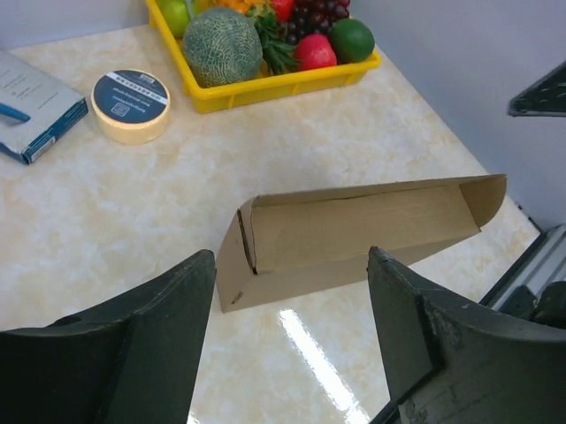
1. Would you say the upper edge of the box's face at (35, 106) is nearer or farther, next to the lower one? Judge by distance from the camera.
Farther
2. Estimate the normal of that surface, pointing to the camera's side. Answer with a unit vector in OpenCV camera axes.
[0.30, -0.40, -0.87]
